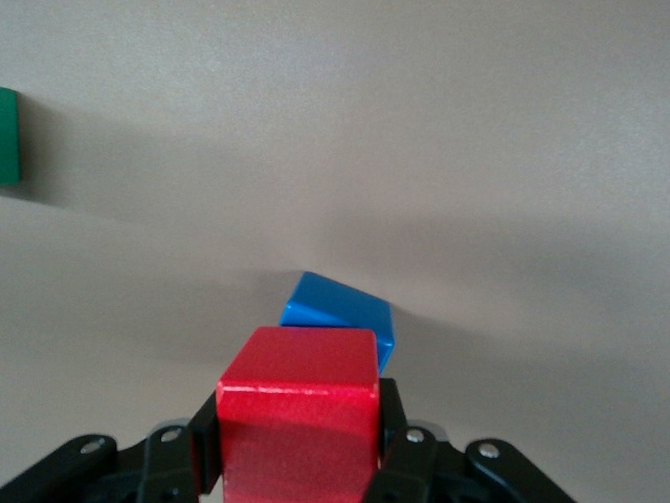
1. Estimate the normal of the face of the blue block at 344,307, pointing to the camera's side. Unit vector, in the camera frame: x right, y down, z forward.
[0.34, -0.90, -0.29]
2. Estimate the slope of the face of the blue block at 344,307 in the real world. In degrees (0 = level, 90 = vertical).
87 deg.
